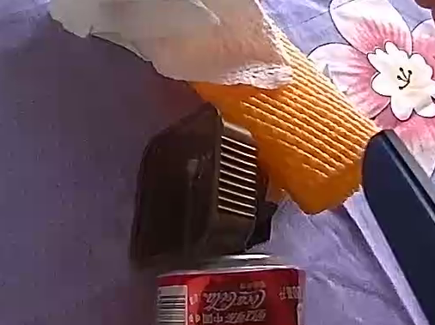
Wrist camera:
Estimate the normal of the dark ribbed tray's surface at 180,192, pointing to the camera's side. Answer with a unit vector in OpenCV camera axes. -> (-0.82, -0.24, -0.52)
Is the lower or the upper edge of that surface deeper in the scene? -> Upper
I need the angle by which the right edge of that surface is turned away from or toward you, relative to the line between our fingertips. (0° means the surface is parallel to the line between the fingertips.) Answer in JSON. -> {"direction": "toward", "degrees": 60}
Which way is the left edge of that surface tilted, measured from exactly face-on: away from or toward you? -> Away
